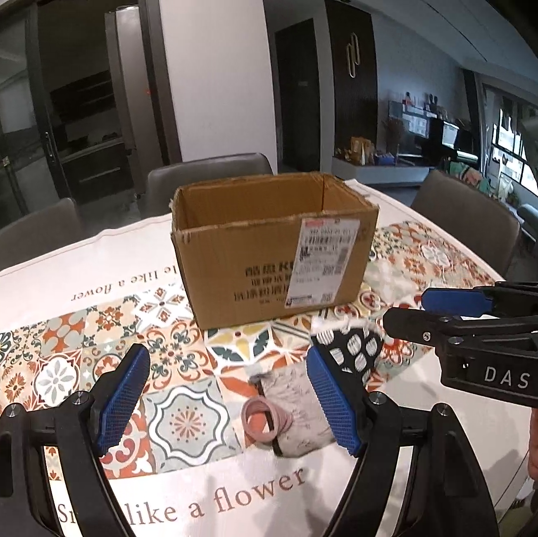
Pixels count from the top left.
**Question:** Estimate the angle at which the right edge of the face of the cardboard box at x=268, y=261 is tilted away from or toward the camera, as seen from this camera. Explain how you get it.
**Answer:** Normal (right, down, forward): x=0.26, y=0.60, z=-0.76
Result: 18° away from the camera

